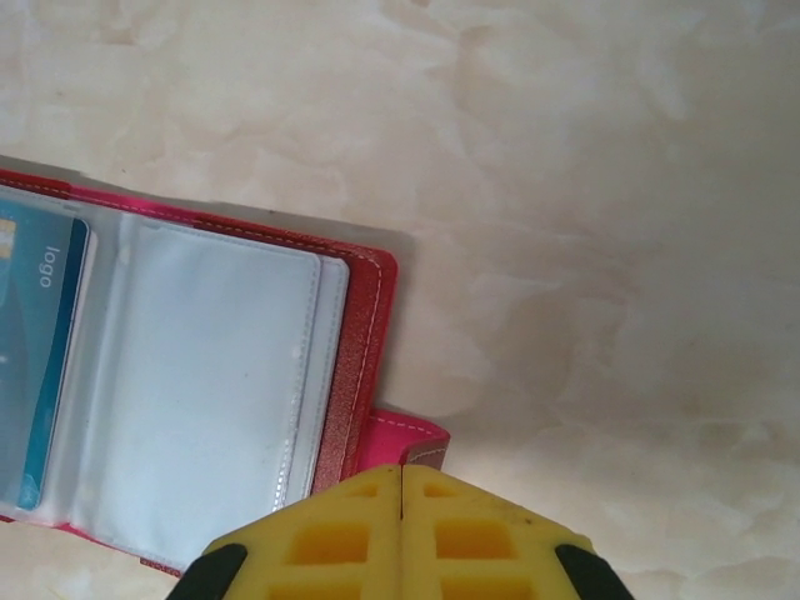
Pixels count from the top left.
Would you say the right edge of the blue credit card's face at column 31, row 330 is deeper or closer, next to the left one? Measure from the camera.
Closer.
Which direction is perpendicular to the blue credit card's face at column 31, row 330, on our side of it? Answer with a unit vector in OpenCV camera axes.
(-0.16, 0.03, -0.99)
